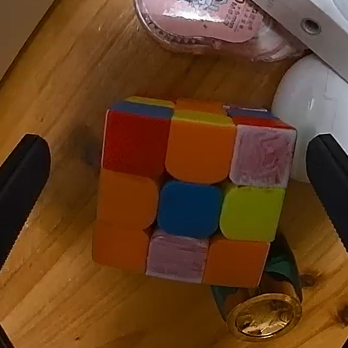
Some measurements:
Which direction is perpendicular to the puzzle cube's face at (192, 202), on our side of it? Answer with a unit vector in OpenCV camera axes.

[-0.07, 0.33, -0.94]

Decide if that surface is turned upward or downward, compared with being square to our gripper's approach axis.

Up.

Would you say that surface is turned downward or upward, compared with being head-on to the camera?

Down.

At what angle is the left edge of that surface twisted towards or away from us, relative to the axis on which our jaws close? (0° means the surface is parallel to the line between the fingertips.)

Away by 5 degrees.

